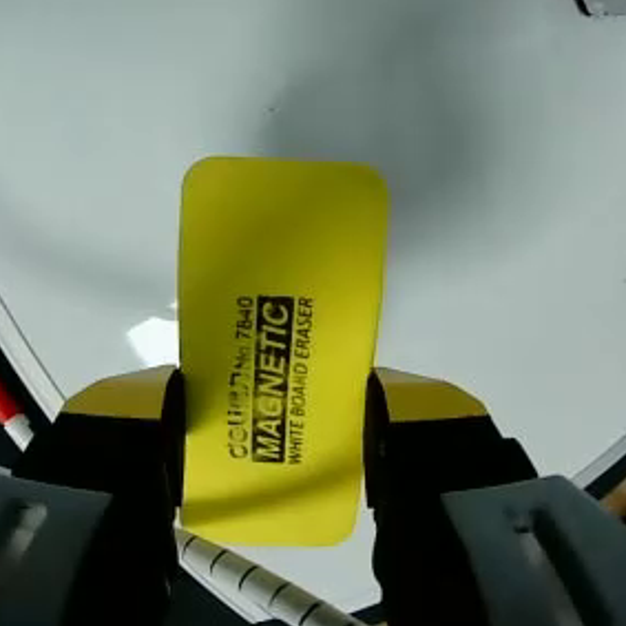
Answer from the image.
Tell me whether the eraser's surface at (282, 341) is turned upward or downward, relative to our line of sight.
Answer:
Downward.
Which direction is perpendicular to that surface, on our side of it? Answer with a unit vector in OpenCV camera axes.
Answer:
(0.04, 0.26, -0.96)
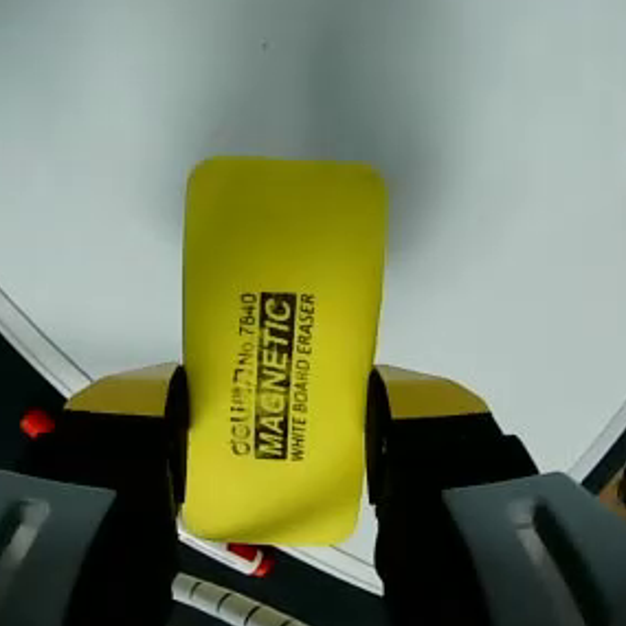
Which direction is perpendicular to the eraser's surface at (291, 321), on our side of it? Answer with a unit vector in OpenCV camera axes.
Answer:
(0.09, 0.11, -0.99)
